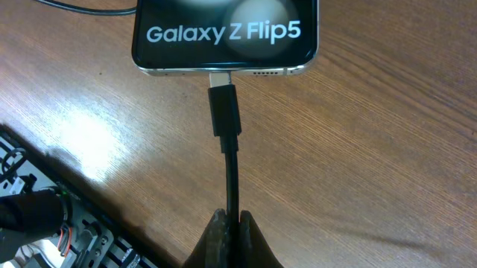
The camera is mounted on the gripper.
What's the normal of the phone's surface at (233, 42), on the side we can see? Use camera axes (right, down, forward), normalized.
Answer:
(-0.14, -0.06, -0.99)
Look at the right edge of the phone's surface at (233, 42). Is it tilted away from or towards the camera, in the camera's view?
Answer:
Towards.
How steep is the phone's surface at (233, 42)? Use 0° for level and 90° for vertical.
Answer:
4°.
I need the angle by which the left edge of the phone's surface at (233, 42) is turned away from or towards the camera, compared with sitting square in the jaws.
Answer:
Away by 8°.
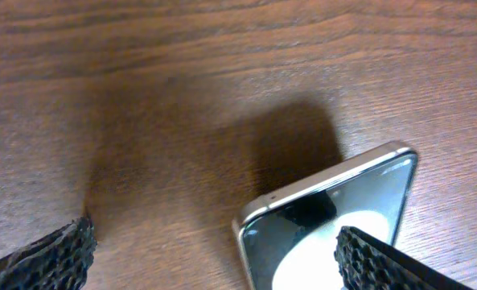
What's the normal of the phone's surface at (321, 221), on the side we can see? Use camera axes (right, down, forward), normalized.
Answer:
(0.28, 0.41, -0.87)
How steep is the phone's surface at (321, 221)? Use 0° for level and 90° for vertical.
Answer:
10°.
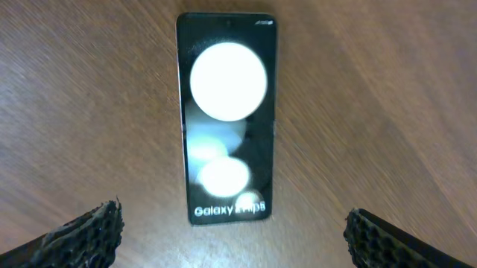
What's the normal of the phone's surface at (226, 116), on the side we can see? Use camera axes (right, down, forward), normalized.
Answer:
(0.15, 0.24, -0.96)
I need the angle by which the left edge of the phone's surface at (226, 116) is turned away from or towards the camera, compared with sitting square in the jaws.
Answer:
Towards by 9°.
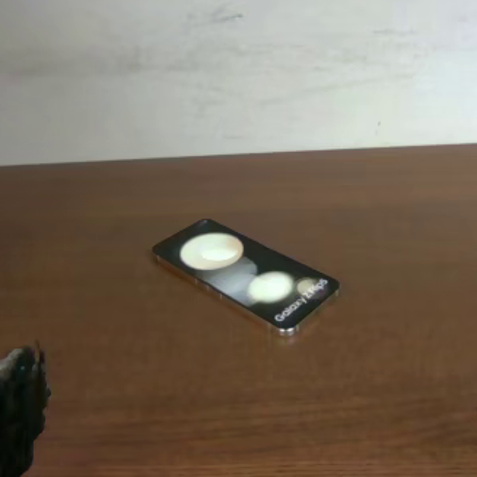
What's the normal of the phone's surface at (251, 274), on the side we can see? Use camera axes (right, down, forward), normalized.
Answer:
(-0.09, -0.82, -0.57)
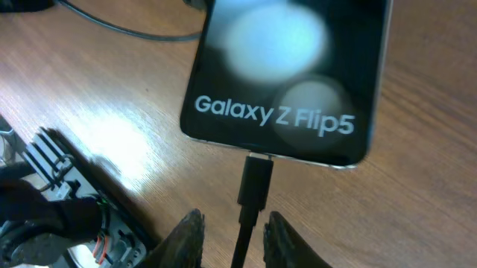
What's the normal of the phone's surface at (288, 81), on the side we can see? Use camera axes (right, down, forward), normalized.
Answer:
(-0.23, -0.22, -0.95)
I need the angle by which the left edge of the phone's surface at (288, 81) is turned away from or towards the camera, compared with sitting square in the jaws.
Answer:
Away by 14°.
